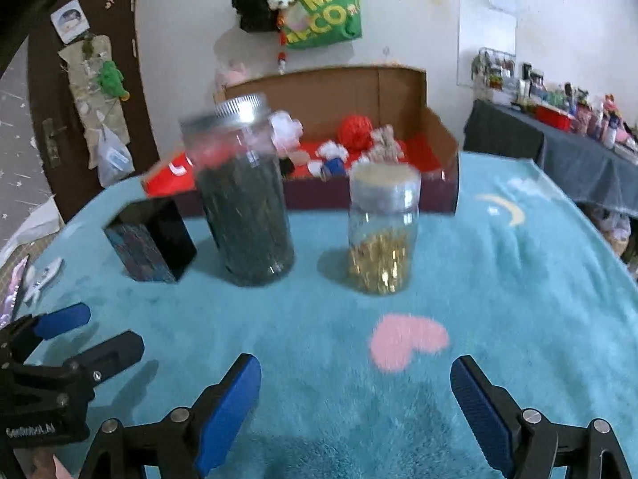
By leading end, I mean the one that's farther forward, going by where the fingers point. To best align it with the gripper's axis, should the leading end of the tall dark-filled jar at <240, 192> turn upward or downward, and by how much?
turn it 61° upward
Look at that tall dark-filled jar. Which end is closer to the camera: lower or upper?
the upper end
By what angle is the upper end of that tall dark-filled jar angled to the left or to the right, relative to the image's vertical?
14° to the left
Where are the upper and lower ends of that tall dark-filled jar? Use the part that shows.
<221, 101> and <267, 283>
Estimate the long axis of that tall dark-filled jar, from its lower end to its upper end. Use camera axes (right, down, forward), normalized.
x=-0.12, y=-0.83, z=-0.55
